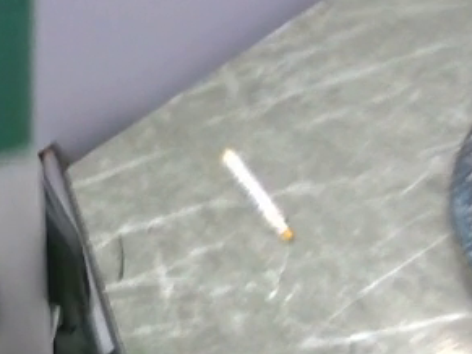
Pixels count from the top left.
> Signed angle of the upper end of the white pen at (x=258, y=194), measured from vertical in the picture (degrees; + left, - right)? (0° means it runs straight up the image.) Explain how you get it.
Ends: upper (x=225, y=150); lower (x=290, y=239)
Result: 36
